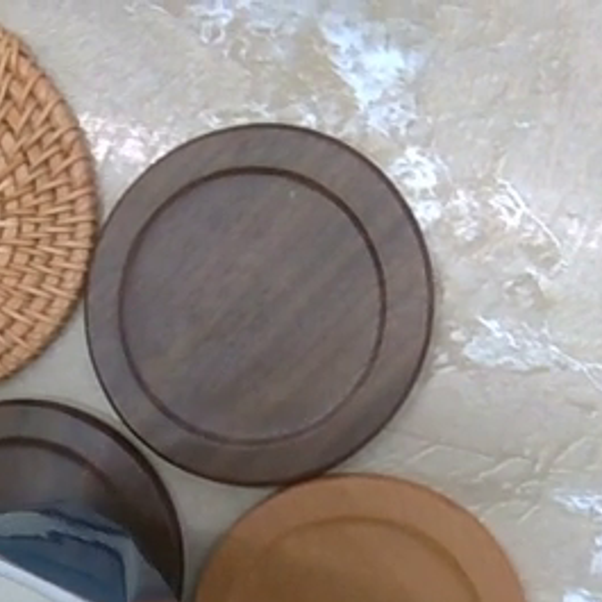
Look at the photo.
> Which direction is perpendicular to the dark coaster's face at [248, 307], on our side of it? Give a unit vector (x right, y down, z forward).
x=-0.12, y=-0.07, z=-0.99
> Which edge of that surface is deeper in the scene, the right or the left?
The left edge
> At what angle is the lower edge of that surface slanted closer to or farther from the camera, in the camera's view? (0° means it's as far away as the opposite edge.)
3° closer to the camera
